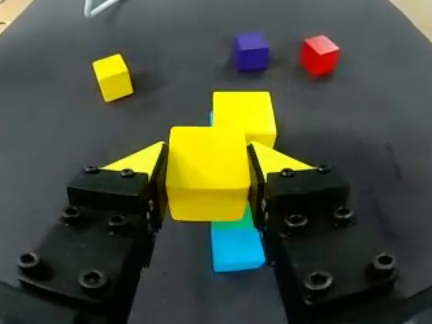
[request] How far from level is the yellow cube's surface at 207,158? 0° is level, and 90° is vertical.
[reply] 8°
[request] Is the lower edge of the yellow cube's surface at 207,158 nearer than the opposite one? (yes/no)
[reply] Yes
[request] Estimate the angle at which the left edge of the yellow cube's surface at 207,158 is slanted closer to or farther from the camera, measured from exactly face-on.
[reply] Closer by 5°
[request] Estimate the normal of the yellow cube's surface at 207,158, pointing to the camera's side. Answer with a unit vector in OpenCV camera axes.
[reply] (0.08, -0.62, -0.78)
